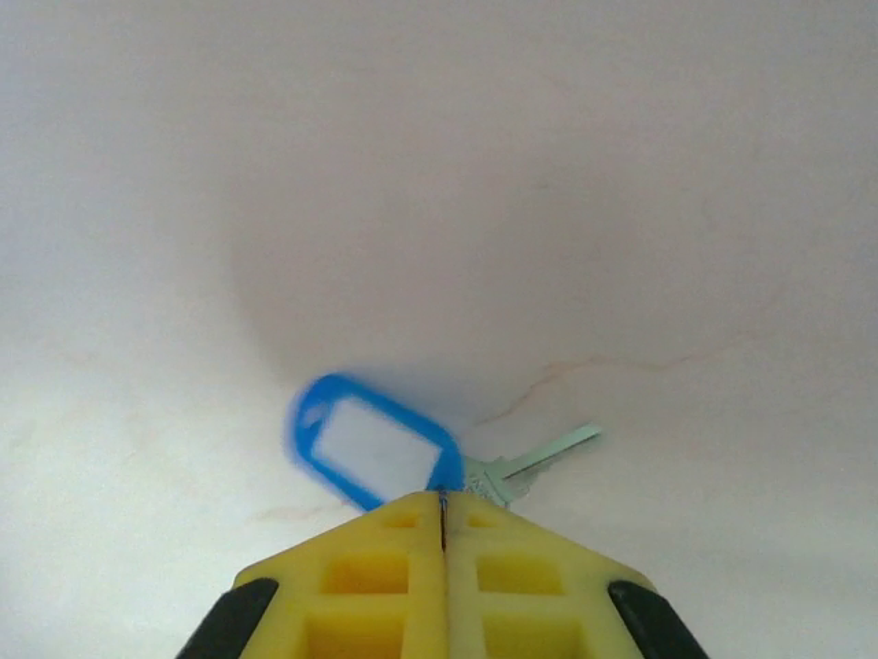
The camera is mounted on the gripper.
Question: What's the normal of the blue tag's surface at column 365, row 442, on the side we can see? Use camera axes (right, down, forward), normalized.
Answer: (-0.20, 0.21, -0.96)

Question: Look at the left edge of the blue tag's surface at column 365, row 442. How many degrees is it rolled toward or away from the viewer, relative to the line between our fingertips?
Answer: 11 deg away from the viewer

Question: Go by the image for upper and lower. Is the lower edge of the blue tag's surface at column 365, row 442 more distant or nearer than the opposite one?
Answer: more distant

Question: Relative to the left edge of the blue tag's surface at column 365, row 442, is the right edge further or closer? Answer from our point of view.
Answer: closer

